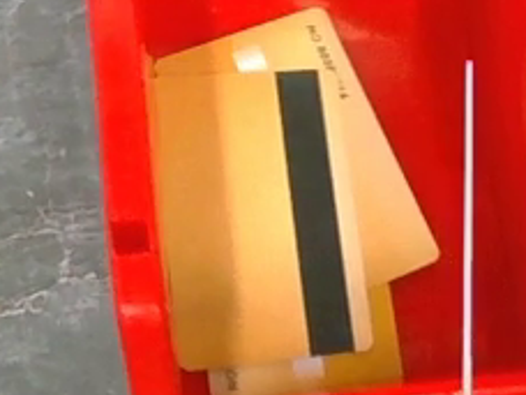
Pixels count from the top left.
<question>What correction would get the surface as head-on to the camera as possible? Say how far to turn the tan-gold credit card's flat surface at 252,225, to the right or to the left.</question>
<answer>Turn it 4° left.</answer>
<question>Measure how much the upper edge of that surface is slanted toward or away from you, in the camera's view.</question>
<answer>18° away.</answer>
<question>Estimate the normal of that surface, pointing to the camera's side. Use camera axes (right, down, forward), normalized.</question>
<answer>(0.08, -0.33, -0.94)</answer>
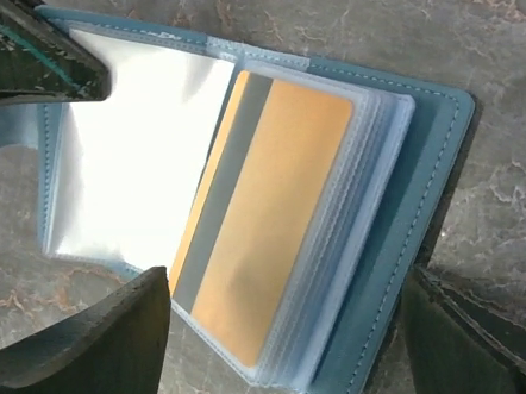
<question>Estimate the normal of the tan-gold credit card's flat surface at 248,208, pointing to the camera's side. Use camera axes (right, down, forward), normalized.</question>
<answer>(-0.69, -0.14, -0.71)</answer>
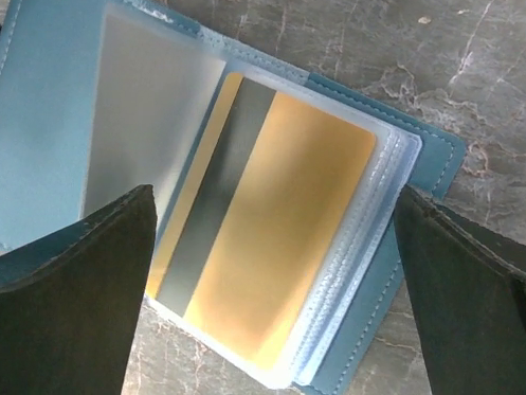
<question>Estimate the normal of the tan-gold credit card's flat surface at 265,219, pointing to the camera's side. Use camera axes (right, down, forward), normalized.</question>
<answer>(-0.21, 0.20, -0.96)</answer>
